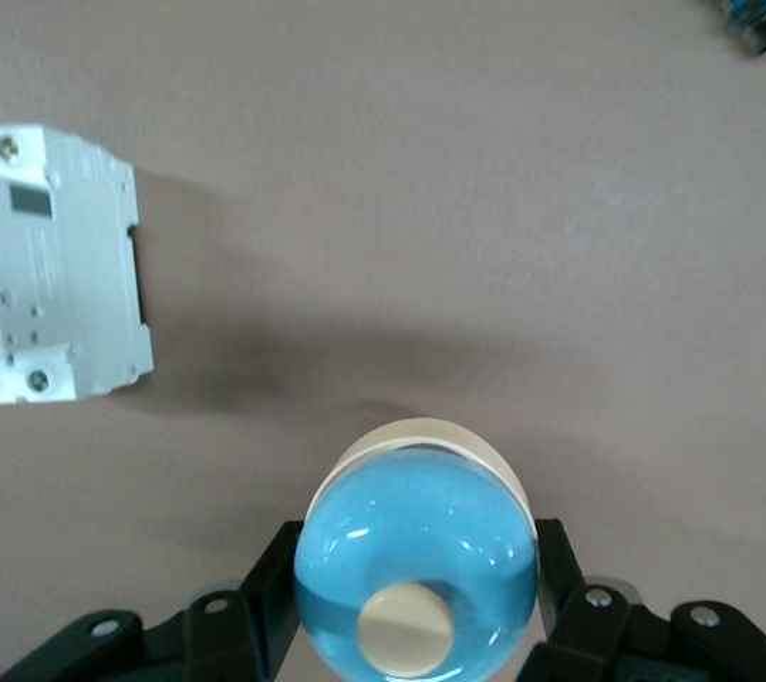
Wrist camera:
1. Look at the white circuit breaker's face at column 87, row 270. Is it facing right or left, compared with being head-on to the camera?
right
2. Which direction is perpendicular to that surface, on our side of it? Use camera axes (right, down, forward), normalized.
(0.99, -0.05, -0.12)
